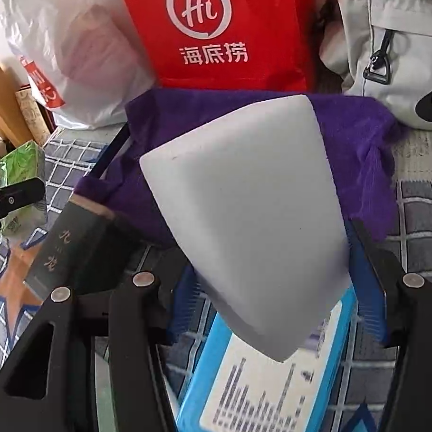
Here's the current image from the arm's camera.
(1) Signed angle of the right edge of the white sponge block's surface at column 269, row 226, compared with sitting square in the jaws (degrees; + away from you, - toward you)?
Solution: 32
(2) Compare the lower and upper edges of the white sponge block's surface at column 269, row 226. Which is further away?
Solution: lower
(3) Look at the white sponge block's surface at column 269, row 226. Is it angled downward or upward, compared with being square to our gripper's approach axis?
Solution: up
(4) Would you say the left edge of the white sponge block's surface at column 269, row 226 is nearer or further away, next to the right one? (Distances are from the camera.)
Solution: nearer
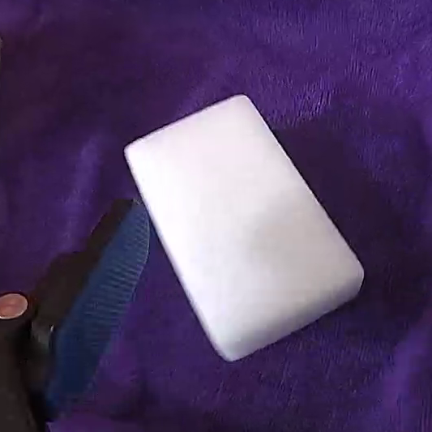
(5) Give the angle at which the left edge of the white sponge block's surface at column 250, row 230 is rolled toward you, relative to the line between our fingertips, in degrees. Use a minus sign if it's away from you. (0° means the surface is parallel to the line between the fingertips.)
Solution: -7
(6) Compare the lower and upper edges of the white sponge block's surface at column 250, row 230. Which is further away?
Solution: upper
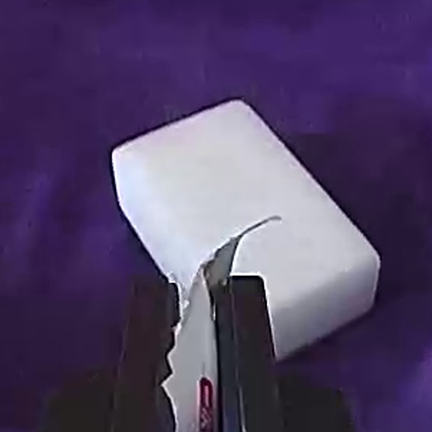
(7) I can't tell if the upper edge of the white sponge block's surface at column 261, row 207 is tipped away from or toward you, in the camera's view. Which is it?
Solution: away
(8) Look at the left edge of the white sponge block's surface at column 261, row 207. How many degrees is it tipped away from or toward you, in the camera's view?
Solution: away by 6°
